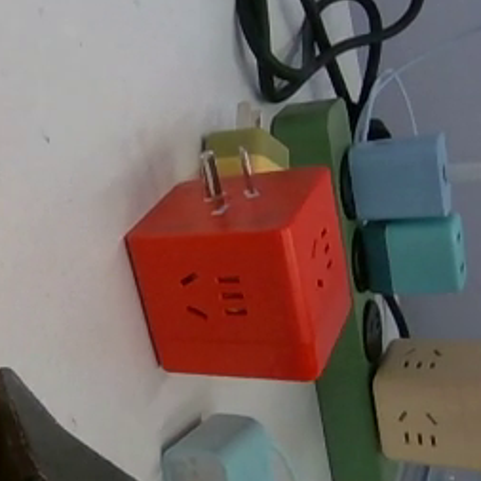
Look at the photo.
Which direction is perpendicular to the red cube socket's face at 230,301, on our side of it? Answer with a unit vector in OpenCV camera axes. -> [-0.30, 0.41, -0.86]
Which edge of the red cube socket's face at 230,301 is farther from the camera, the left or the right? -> Left.
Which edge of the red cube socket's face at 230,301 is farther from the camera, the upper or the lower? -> Lower.
